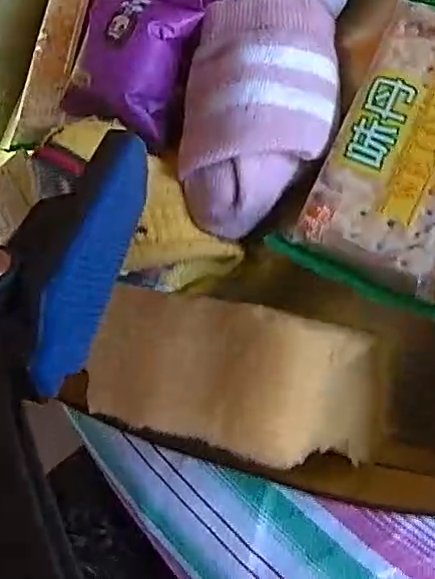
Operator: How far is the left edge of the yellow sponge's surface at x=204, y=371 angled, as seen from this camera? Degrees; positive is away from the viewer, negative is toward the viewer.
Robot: 28
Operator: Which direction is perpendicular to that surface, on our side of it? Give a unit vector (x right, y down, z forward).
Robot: [-0.45, -0.02, -0.89]
